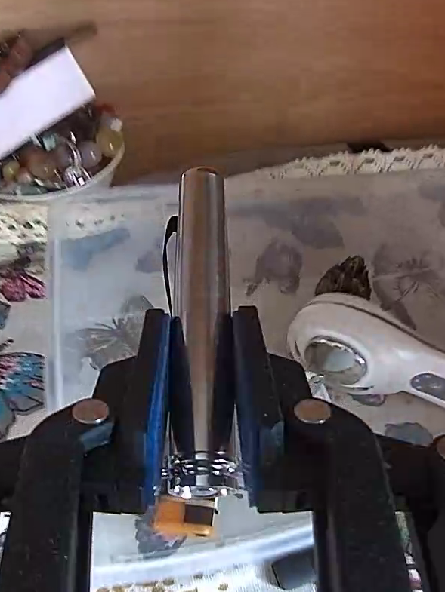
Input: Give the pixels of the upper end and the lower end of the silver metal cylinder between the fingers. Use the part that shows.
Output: (203, 168) and (205, 498)
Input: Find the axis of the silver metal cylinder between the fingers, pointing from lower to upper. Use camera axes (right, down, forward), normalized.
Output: (-0.03, -0.80, 0.60)
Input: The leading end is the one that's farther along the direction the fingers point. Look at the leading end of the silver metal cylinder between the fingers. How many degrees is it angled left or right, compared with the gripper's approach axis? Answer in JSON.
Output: {"direction": "none", "degrees": 0}
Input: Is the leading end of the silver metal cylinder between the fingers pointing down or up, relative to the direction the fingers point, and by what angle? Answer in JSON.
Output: {"direction": "up", "degrees": 27}
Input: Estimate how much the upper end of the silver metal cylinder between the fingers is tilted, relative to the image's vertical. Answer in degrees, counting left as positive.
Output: 0
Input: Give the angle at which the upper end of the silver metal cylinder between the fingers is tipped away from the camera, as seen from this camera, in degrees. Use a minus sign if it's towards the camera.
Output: 37
